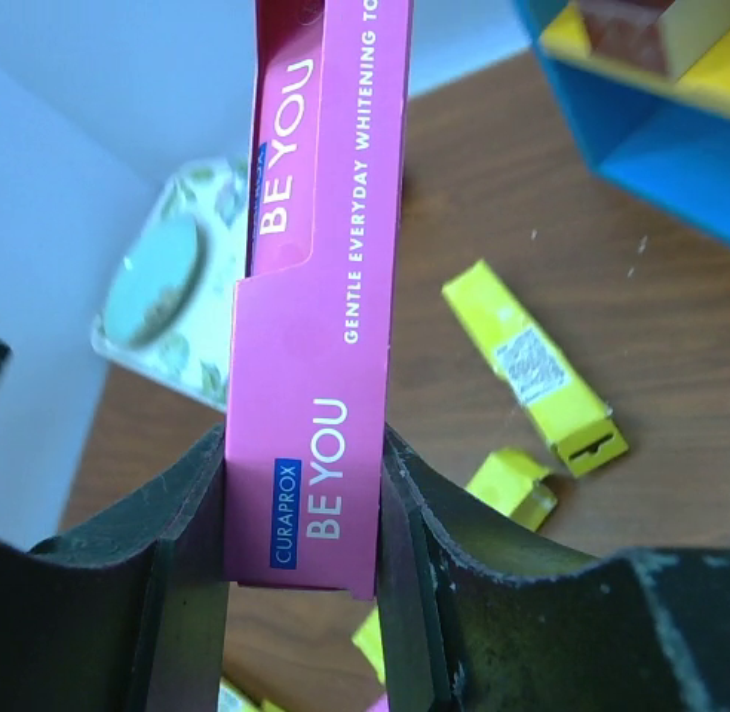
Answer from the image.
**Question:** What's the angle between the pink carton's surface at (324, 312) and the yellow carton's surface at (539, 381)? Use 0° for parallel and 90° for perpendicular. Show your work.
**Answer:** Normal (right, down, forward): [0.03, -0.02, -1.00]
Other normal: [-0.52, -0.44, -0.73]
Result: 44°

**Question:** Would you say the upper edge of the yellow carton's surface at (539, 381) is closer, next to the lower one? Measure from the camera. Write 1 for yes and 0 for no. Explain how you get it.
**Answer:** Normal (right, down, forward): [-0.52, -0.44, -0.73]
Result: 0

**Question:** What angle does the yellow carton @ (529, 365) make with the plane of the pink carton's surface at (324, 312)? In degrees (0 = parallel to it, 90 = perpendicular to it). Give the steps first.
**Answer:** Ends: upper (459, 274); lower (604, 463)
Axis, lower to upper (right, down, forward): [-0.35, -0.69, 0.63]
Other normal: [0.03, -0.02, -1.00]
Result: 39°

